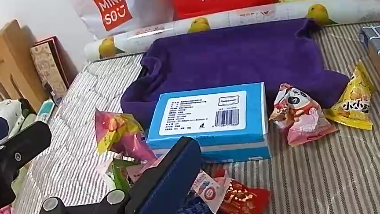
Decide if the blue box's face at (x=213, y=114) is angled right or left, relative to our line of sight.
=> left
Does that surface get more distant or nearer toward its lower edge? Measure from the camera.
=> nearer
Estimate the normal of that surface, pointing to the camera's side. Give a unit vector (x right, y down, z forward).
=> (-0.33, -0.66, -0.67)
